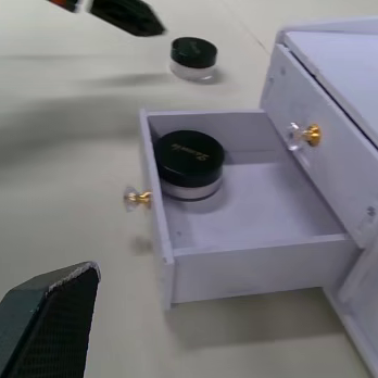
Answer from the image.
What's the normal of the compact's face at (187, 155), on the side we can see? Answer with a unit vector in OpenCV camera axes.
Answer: [0.09, -0.69, -0.71]
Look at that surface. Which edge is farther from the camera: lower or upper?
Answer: Upper.
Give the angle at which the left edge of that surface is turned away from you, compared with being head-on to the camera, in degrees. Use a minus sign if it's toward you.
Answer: -8
